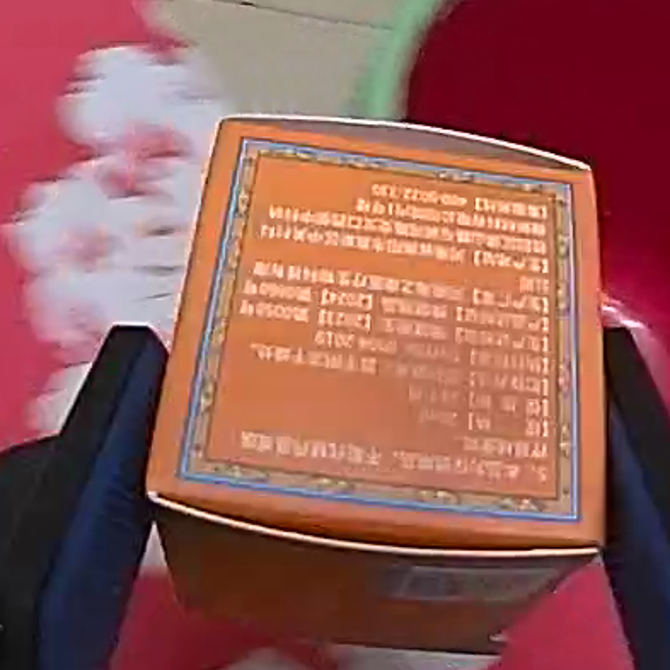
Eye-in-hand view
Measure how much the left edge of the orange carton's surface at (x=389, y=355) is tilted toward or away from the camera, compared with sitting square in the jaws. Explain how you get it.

Normal (right, down, forward): x=0.11, y=-0.42, z=-0.90
Line between the fingertips: x=1.00, y=0.01, z=-0.03
Result: 8° toward the camera

